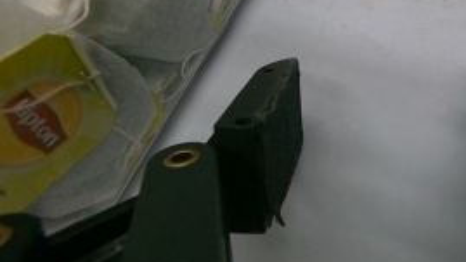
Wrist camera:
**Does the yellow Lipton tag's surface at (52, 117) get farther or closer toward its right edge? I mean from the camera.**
farther

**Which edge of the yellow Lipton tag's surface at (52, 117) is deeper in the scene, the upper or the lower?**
the lower edge

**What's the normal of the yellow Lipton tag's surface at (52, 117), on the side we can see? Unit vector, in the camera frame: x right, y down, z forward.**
(0.82, 0.35, -0.46)

